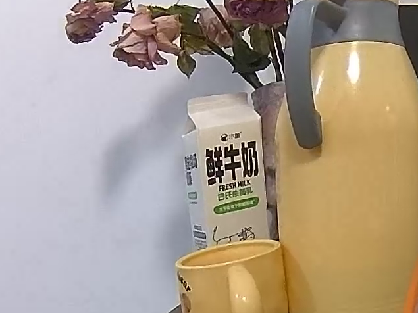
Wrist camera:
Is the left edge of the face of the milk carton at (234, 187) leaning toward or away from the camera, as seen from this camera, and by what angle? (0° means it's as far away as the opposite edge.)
17° toward.
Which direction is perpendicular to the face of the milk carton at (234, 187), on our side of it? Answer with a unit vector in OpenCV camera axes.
x=0.24, y=-0.08, z=-0.97
